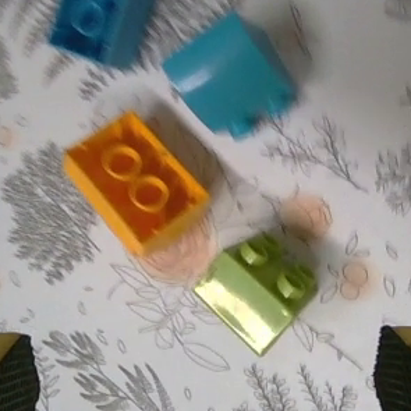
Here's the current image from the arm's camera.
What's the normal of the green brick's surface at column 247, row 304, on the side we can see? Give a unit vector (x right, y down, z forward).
(-0.41, 0.08, -0.91)
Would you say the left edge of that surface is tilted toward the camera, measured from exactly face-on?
no
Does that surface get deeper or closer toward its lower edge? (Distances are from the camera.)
deeper
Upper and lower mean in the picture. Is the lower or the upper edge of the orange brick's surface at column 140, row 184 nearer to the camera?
lower
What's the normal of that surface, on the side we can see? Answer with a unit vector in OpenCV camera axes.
(0.14, -0.38, -0.91)
